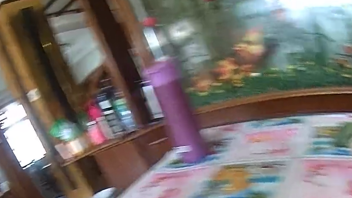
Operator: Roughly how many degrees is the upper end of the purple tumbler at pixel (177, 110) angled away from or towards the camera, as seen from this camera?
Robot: 5 deg towards the camera.
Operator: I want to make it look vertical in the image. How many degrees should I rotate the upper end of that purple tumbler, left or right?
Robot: Turn it 21 deg right.
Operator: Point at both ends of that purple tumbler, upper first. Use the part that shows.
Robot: (157, 59) and (196, 162)
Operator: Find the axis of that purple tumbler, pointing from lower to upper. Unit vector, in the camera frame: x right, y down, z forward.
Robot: x=-0.34, y=-0.94, z=-0.04
